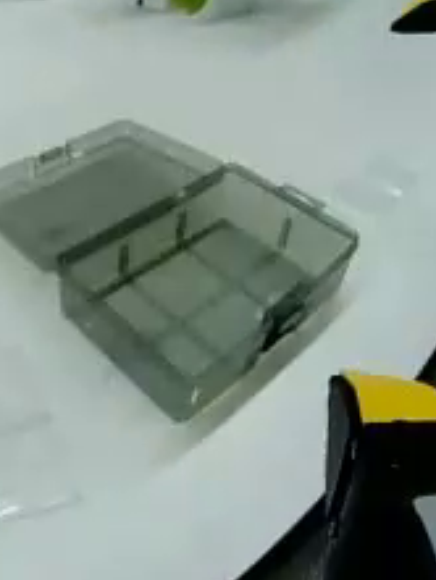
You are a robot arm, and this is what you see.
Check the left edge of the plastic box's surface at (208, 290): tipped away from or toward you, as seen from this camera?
Toward.
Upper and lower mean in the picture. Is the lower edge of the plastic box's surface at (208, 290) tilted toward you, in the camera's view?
Yes.
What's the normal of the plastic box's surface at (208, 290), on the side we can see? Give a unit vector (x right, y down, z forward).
[0.15, -0.68, -0.72]
